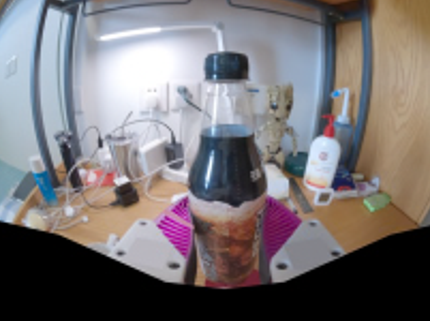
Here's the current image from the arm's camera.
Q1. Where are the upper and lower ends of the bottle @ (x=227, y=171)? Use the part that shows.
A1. (x=227, y=52) and (x=226, y=285)

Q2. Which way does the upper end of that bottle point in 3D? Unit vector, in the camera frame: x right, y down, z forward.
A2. [0.00, -0.97, -0.24]

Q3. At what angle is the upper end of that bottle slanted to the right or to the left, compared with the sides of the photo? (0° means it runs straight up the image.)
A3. 0°

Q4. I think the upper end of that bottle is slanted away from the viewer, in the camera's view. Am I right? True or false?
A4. false

